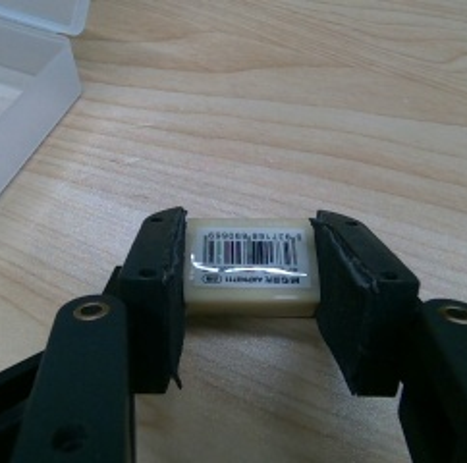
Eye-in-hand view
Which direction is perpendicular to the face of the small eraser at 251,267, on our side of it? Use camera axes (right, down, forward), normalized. [0.05, -0.59, -0.81]
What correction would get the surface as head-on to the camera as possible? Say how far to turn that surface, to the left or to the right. Turn it to the left by 6 degrees.
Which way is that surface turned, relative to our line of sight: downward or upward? Upward.
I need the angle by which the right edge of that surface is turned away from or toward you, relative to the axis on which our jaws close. 0 degrees.
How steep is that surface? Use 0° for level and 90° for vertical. 7 degrees.
